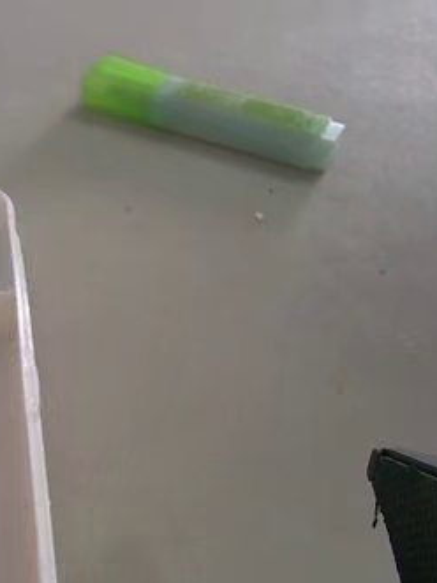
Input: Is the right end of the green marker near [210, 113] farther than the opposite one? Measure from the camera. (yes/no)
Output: no
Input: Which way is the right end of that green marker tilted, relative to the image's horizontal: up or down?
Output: down
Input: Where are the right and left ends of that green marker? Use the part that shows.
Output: [336, 148] and [84, 80]
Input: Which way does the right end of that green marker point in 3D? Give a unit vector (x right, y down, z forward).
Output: x=0.93, y=0.33, z=-0.17
